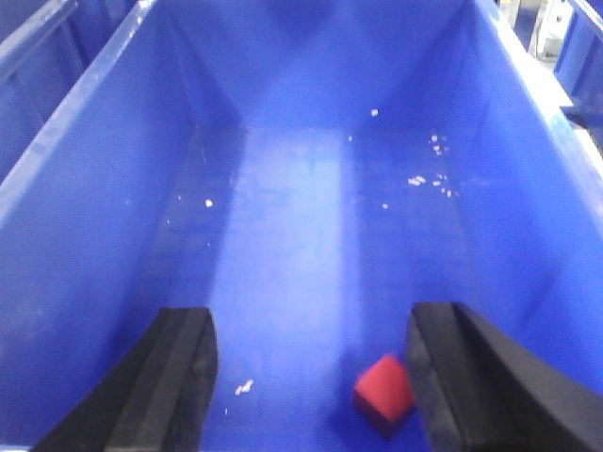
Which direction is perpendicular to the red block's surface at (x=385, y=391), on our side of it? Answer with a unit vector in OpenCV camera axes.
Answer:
(-0.03, -0.77, -0.64)
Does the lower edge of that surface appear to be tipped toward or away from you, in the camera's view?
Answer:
Toward me
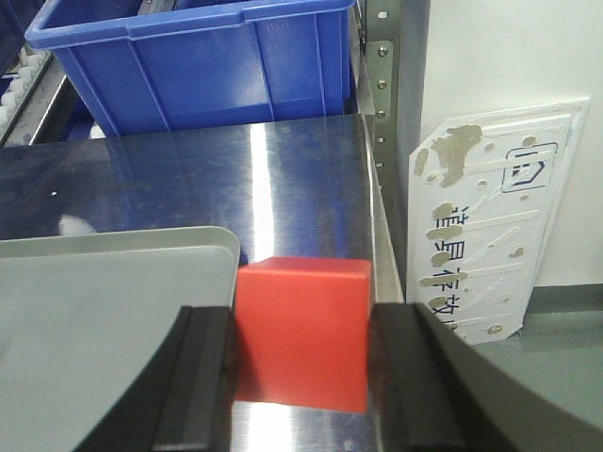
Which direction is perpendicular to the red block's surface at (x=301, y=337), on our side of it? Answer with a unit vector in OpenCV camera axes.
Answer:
(-0.16, 0.13, -0.98)
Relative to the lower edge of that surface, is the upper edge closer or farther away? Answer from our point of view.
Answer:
Closer
